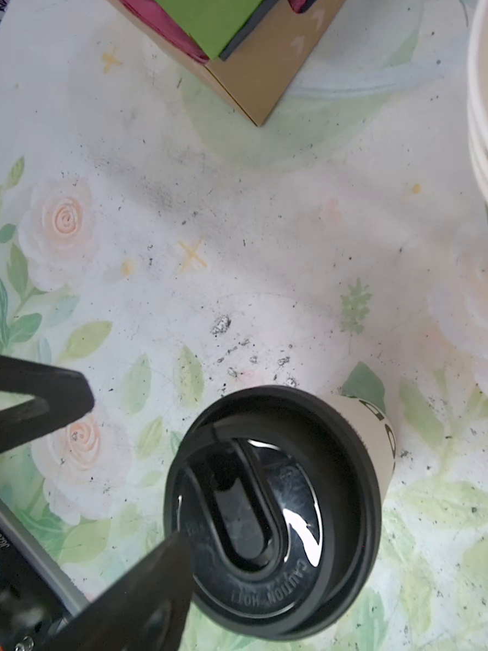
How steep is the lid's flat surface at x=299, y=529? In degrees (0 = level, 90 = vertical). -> 3°
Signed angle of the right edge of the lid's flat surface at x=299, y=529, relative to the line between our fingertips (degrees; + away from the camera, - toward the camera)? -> -13
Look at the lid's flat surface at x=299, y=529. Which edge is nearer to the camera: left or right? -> the right edge
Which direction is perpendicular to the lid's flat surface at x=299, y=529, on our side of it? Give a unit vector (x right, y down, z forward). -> x=-0.52, y=-0.06, z=-0.85
